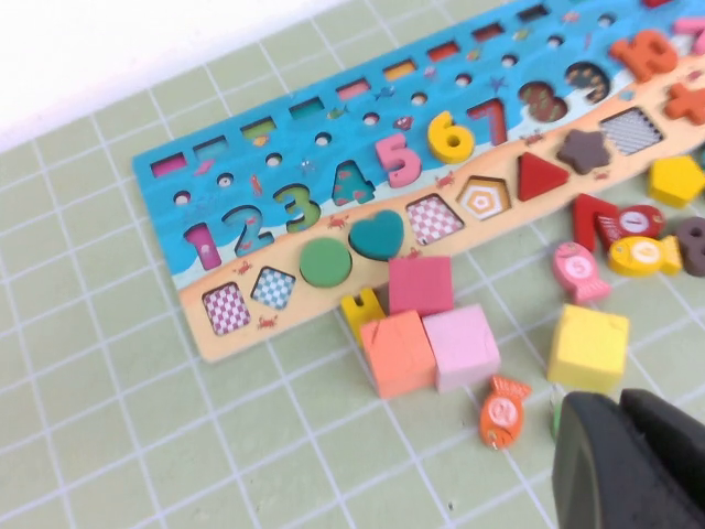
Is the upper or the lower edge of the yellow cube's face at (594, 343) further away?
Upper
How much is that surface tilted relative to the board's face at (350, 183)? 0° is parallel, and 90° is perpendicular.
2 deg
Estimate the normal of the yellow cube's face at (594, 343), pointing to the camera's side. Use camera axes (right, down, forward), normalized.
(-0.12, -0.47, -0.87)
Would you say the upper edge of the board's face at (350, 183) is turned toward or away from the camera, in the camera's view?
Away
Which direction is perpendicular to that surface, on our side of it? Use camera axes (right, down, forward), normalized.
(-0.09, -0.46, -0.88)
